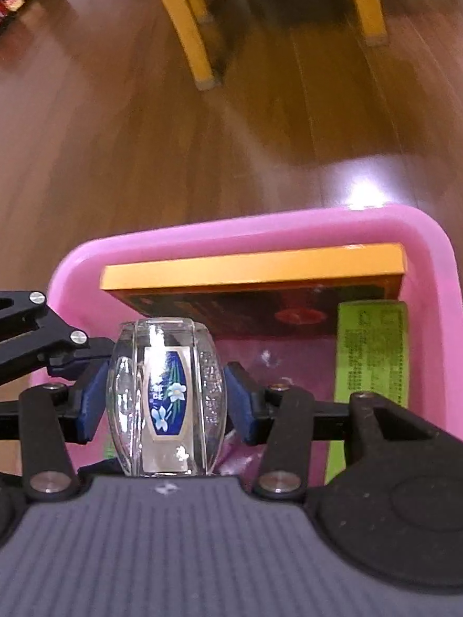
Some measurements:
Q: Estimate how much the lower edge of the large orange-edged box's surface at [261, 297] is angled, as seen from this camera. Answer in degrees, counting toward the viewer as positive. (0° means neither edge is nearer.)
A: -69
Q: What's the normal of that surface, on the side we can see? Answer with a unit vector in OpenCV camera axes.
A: (-0.08, 0.94, -0.34)
